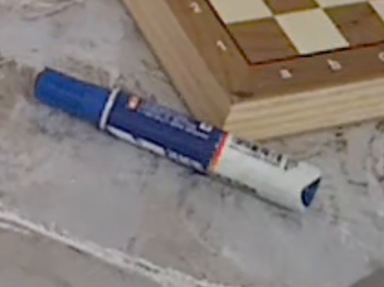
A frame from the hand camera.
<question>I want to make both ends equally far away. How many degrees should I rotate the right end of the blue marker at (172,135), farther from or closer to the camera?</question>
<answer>turn it farther from the camera by 5°</answer>
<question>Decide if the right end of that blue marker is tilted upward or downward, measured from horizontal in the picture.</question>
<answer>downward</answer>
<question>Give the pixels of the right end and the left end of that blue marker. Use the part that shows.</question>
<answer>(317,194) and (35,79)</answer>
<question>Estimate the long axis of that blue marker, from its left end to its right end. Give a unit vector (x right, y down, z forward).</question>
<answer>(0.92, 0.38, -0.08)</answer>
